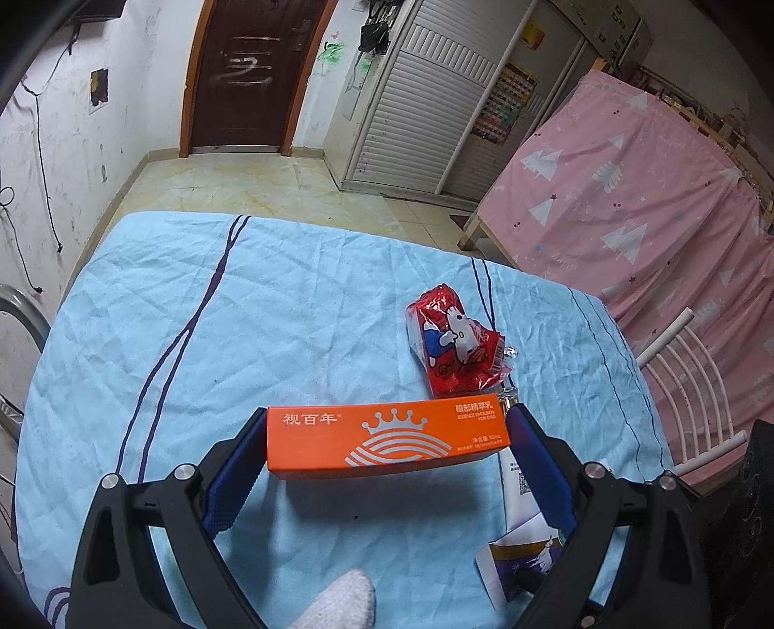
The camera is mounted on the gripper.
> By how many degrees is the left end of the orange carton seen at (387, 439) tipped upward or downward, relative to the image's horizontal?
down by 4 degrees
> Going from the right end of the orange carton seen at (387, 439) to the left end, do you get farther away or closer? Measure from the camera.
closer
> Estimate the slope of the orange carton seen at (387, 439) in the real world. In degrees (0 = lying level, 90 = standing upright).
11 degrees
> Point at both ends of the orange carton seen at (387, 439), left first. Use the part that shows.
(266, 441) and (507, 424)
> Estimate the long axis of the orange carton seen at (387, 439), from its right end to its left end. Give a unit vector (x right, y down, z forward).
(-0.98, -0.01, -0.18)
